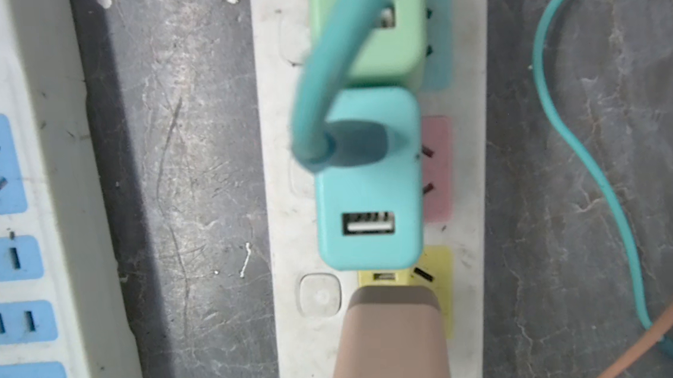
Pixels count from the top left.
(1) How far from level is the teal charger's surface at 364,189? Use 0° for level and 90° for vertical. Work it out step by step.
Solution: Normal (right, down, forward): x=-0.18, y=0.15, z=-0.97
Up: x=-0.17, y=0.13, z=-0.98
Result: 2 degrees
